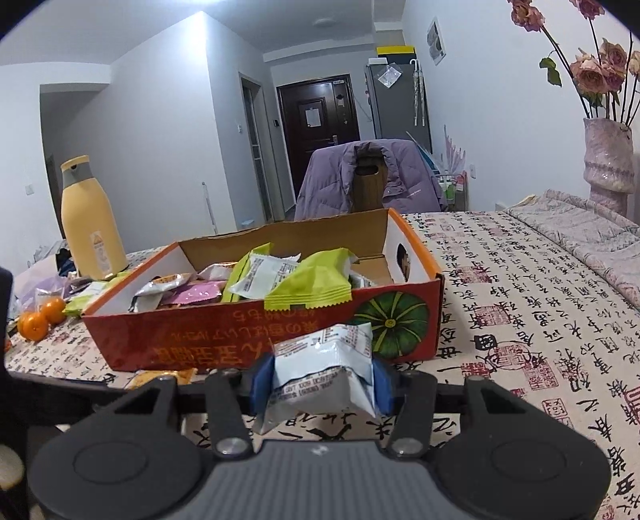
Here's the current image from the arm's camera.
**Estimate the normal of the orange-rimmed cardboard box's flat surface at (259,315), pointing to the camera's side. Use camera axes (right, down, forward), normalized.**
x=-0.05, y=0.43, z=-0.90

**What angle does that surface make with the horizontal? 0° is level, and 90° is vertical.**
86 degrees.

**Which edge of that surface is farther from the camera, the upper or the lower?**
Lower.

